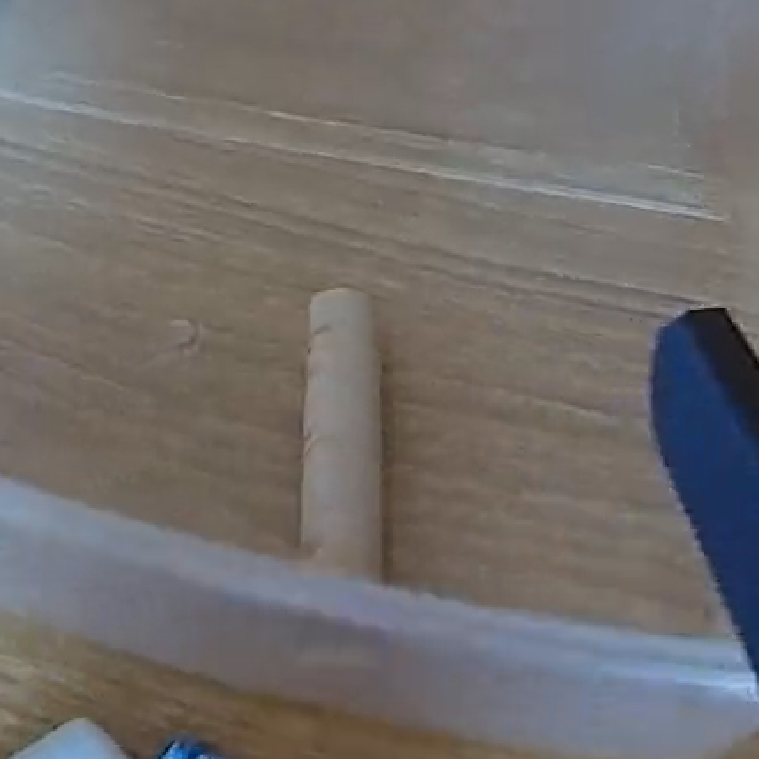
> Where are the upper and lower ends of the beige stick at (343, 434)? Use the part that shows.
(342, 287) and (343, 581)
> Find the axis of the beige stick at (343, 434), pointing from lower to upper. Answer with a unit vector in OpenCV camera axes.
(-0.03, -0.82, 0.57)
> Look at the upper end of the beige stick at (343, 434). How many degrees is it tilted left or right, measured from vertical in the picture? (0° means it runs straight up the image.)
0 degrees
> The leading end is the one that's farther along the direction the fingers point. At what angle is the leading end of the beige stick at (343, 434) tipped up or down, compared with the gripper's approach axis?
up by 23 degrees
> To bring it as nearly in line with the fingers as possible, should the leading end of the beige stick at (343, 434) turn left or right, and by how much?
turn it left by 1 degree
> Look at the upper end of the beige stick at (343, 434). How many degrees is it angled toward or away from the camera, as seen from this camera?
away from the camera by 33 degrees
